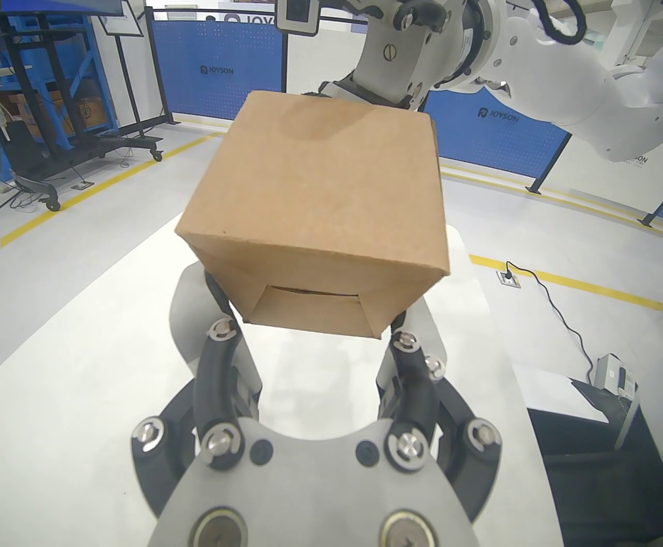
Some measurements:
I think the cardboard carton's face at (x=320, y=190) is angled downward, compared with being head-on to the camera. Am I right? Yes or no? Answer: no
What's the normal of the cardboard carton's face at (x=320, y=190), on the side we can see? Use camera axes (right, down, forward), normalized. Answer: (0.08, -0.46, -0.88)
